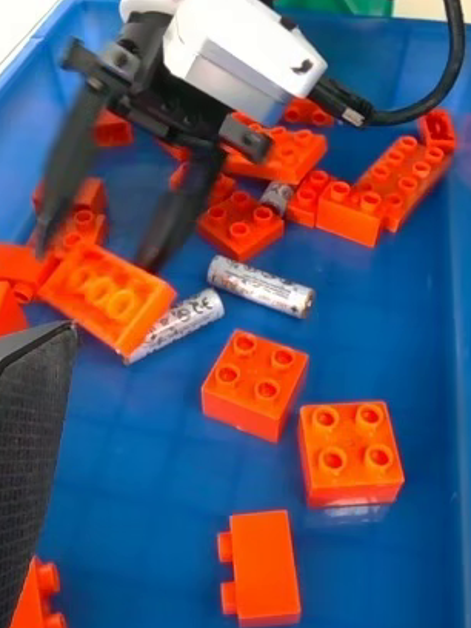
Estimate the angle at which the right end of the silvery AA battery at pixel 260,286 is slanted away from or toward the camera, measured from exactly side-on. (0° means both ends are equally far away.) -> toward by 14 degrees
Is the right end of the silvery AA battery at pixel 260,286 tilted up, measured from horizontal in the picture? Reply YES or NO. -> NO
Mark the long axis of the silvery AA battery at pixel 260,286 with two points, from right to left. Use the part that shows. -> 311,306 and 209,267
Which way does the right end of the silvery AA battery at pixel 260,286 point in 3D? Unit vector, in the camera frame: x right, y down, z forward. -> x=0.90, y=0.35, z=-0.27
